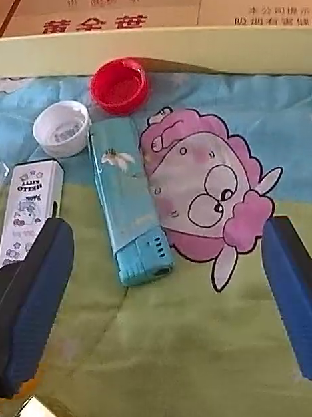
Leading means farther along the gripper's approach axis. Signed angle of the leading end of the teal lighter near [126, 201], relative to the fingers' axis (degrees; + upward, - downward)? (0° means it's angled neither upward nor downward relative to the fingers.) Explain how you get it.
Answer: Ends: upper [107, 119]; lower [147, 282]
Axis, lower to upper (right, down, forward): [-0.24, -0.83, 0.51]
Fingers: [0.03, -0.46, 0.89]
Result: 32
